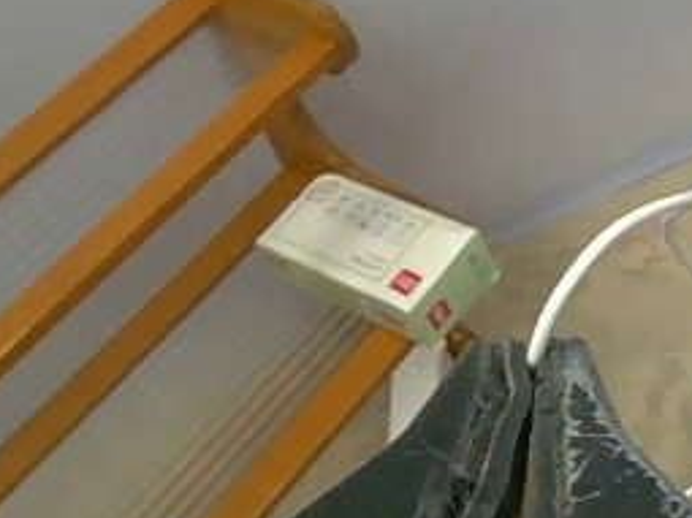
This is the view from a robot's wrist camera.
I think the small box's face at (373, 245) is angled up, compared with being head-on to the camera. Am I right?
Yes
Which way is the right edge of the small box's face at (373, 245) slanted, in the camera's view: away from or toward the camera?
Toward the camera
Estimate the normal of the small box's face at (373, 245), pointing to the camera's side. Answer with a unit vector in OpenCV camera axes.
x=-0.38, y=-0.62, z=-0.68
